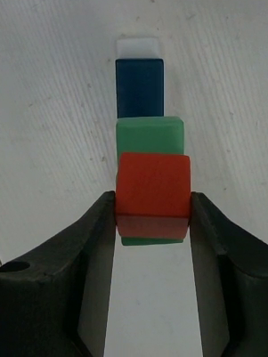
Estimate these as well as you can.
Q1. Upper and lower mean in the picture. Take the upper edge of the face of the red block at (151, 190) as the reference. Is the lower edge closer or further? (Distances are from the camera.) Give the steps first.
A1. Normal (right, down, forward): (-0.05, -0.32, -0.95)
Result: closer

